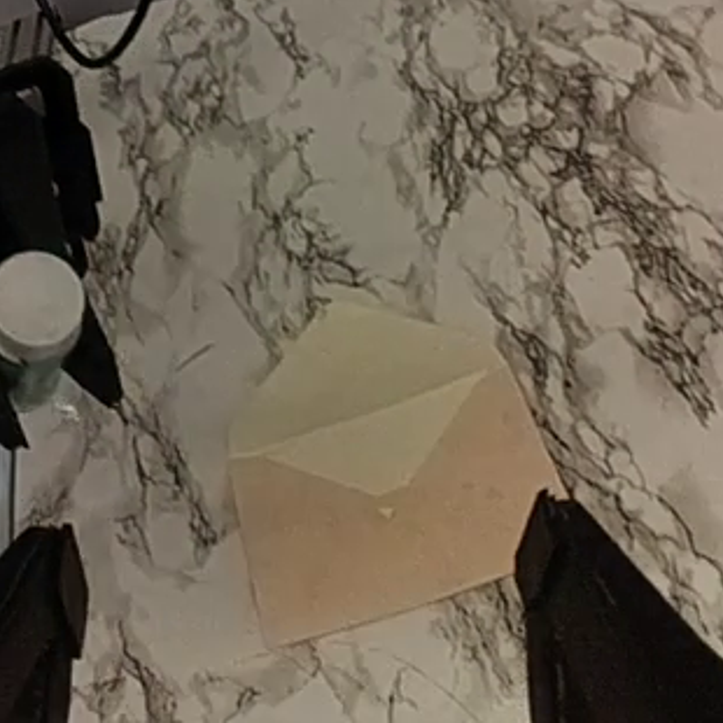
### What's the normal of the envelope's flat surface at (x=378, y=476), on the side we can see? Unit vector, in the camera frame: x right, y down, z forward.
(-0.18, -0.50, -0.85)

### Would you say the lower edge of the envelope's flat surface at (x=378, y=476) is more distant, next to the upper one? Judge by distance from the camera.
Nope

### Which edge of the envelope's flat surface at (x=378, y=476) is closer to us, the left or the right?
The right edge

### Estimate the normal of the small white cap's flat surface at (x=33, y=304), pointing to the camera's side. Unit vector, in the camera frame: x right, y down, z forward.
(0.29, -0.19, -0.94)

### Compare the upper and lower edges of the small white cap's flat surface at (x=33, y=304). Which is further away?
The upper edge

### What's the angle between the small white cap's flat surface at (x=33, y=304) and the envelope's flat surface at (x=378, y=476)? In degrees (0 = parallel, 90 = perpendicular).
33 degrees

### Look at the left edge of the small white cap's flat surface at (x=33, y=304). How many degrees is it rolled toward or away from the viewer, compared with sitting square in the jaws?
Toward the viewer by 11 degrees

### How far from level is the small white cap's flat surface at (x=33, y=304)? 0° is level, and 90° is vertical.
33 degrees

